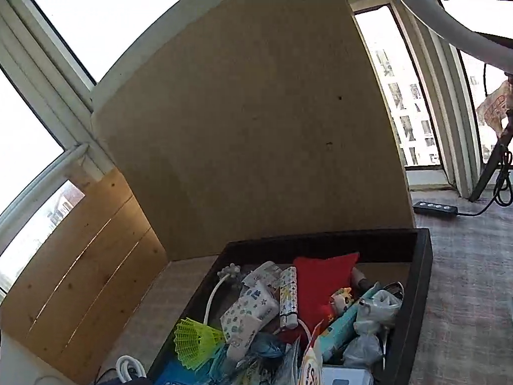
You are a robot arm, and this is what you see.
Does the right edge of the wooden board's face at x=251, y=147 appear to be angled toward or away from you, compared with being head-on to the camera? Toward me.
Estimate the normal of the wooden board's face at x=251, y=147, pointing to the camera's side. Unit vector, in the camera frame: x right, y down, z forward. [-0.54, 0.38, -0.75]
